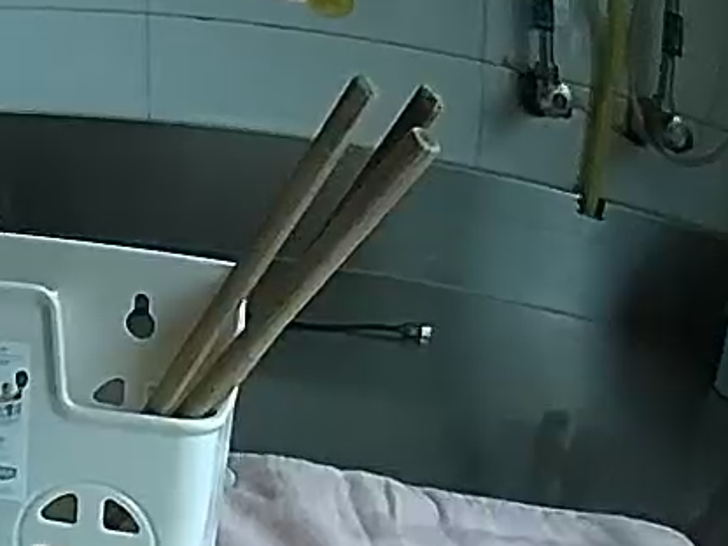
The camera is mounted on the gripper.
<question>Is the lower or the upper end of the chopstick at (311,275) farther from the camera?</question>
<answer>The lower end.</answer>
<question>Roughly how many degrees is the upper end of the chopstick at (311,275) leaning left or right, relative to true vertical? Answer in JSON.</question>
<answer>{"direction": "right", "degrees": 29}</answer>
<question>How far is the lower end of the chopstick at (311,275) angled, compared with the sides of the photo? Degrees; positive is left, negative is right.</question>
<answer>39</answer>
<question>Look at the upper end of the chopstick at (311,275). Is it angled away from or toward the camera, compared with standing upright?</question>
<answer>Toward.</answer>
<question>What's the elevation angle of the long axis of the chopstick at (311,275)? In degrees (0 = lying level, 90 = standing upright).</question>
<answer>55 degrees.</answer>
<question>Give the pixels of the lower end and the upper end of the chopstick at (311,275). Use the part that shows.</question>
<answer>(191,421) and (425,129)</answer>
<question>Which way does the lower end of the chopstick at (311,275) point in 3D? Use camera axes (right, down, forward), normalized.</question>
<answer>x=-0.57, y=0.64, z=0.51</answer>
